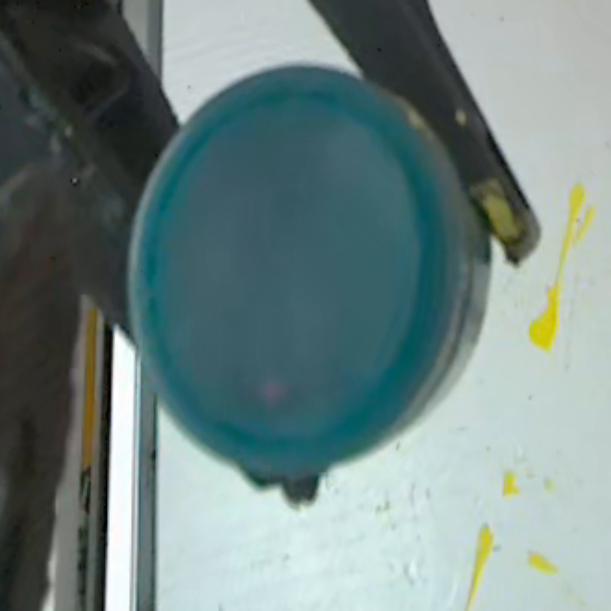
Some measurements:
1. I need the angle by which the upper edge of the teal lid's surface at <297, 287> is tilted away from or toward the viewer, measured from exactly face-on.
away by 2 degrees
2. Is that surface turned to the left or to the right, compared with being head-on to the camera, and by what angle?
left by 14 degrees
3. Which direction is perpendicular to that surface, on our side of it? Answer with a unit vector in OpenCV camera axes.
x=-0.23, y=-0.02, z=-0.97
